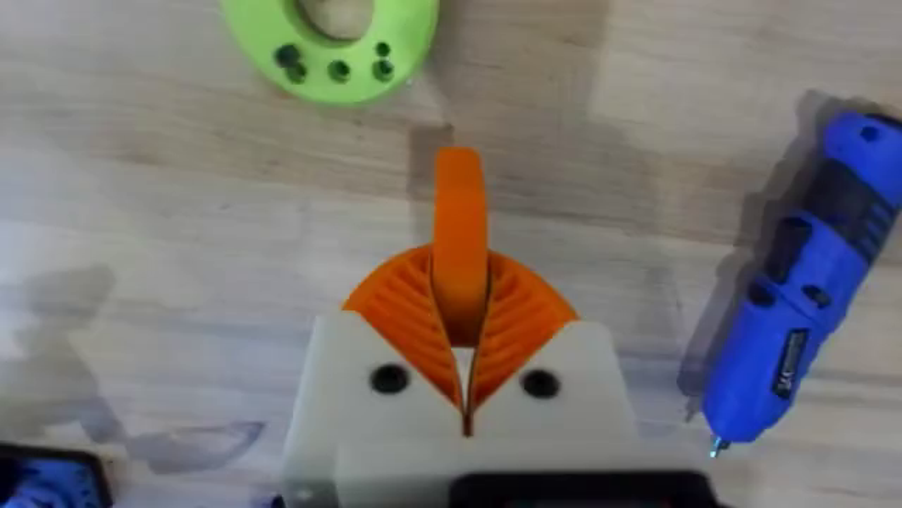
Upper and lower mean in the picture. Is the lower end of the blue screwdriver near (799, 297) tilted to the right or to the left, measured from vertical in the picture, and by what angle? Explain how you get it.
Ends: lower (720, 460); upper (886, 116)
Result: 26° to the left
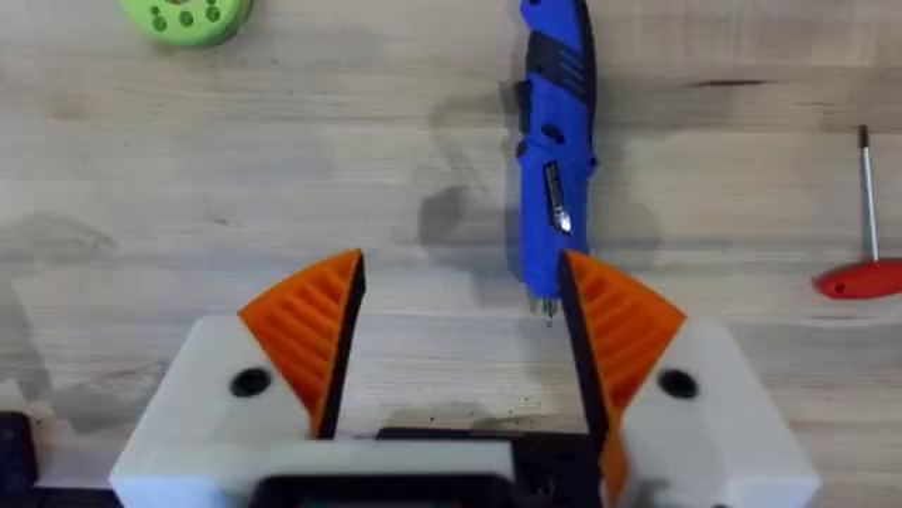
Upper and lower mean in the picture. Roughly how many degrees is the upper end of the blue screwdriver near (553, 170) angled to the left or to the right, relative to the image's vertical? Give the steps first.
Ends: upper (567, 0); lower (539, 324)
Result: 5° to the right
